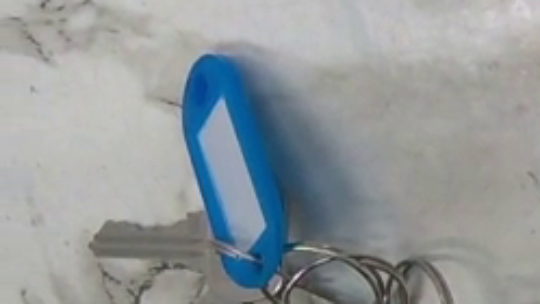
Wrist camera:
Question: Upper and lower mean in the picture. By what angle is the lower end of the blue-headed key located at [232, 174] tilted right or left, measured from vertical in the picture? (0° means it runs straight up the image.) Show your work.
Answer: Ends: lower [264, 286]; upper [199, 55]
Result: 16° right

